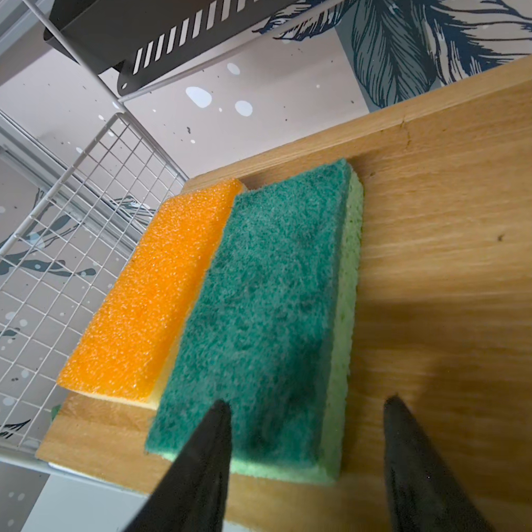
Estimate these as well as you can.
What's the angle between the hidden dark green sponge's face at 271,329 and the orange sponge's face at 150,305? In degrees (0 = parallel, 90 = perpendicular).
1°.
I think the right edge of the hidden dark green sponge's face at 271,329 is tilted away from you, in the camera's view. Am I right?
No.
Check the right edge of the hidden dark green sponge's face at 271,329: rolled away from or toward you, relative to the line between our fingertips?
Toward.
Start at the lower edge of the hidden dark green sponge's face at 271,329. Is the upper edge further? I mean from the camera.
Yes.
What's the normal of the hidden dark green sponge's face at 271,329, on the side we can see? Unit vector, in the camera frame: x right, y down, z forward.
(-0.57, -0.55, -0.62)
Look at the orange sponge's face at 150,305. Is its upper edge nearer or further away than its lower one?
Further away.
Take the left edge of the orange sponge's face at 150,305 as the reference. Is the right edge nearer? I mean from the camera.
Yes.
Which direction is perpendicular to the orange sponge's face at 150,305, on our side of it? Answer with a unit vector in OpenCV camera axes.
(-0.57, -0.53, -0.63)
